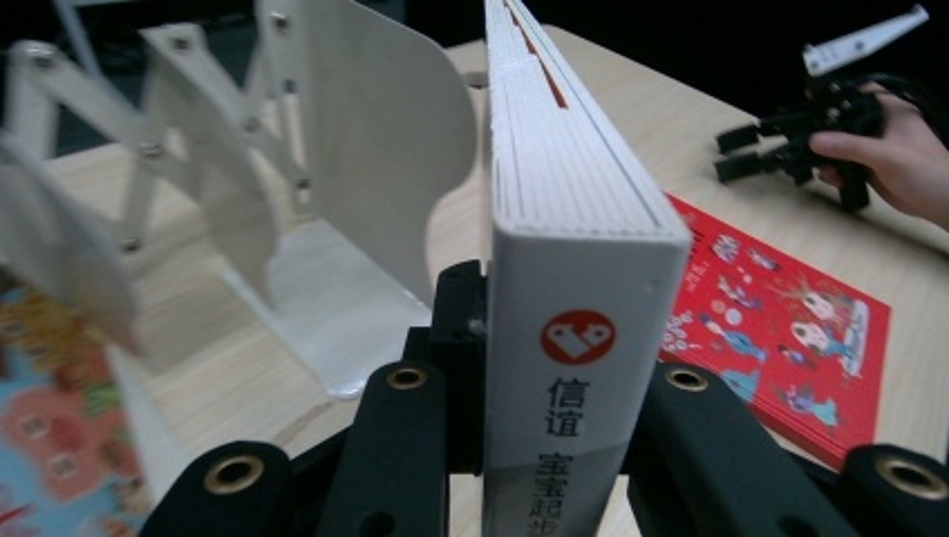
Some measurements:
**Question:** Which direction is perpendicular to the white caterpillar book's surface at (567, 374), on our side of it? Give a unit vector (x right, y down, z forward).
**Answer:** (-0.04, 0.55, -0.84)

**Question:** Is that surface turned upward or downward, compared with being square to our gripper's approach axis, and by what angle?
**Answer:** Down by 15 deg

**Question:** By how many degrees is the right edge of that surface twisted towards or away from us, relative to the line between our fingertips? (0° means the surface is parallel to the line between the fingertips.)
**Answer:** Towards by 2 deg

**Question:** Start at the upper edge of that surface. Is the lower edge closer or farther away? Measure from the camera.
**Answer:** Farther away

